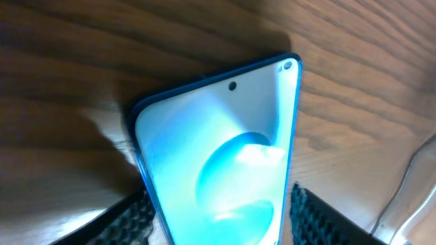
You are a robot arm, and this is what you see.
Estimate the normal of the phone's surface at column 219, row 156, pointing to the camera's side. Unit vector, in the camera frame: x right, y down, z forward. [0.46, 0.42, -0.79]
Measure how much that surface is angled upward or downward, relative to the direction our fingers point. 2° down
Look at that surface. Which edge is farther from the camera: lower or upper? lower
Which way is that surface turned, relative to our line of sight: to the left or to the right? right
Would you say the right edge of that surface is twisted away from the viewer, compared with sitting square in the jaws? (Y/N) Y
